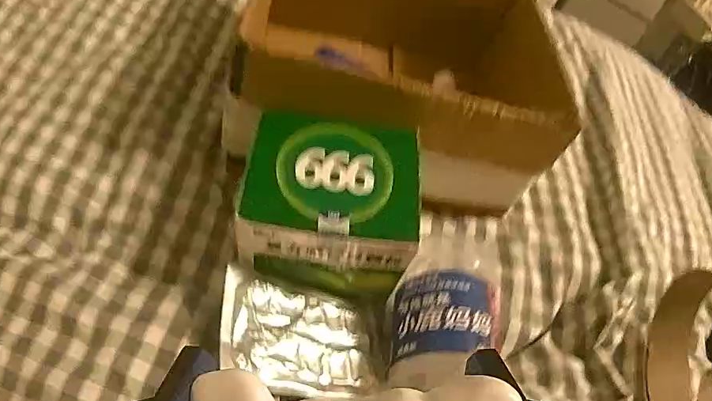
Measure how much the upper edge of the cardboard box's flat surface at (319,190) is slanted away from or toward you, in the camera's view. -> 32 deg away from me
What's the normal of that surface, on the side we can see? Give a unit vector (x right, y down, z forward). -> (0.17, -0.51, -0.84)
